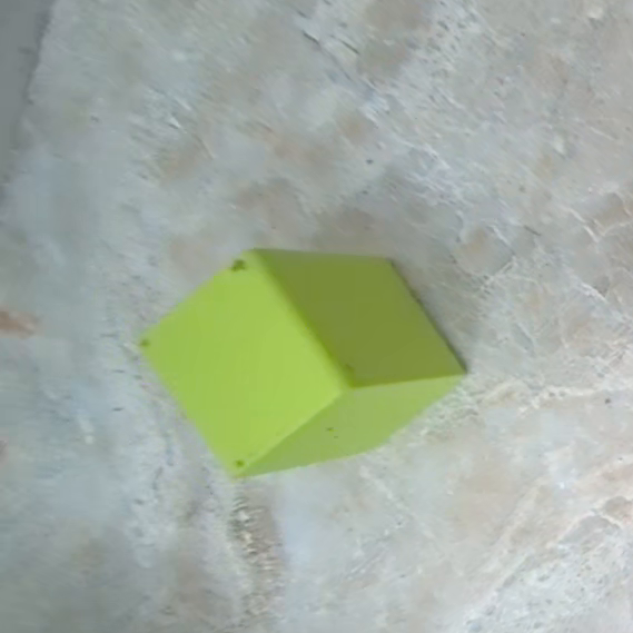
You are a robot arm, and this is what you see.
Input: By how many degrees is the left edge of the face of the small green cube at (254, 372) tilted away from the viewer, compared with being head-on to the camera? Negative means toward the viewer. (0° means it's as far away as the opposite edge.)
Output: 48
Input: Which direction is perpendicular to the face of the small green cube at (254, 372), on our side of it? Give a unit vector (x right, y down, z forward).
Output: [-0.71, 0.05, -0.70]
